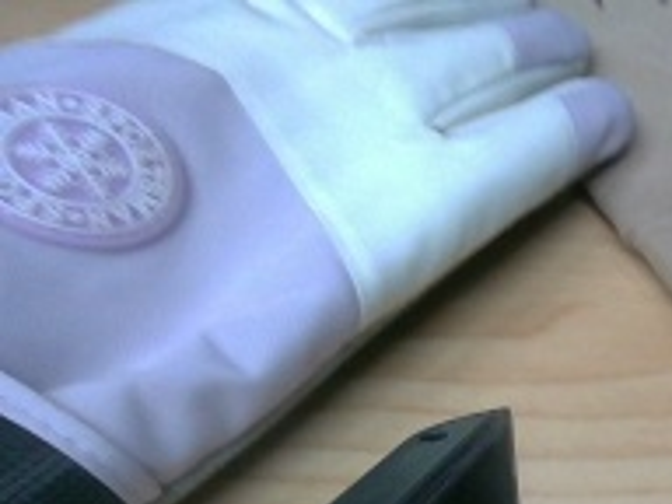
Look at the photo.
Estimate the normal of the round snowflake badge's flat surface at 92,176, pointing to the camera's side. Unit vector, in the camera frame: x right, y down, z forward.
[0.14, -0.57, -0.81]

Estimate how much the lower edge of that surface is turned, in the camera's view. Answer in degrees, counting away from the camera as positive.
-38

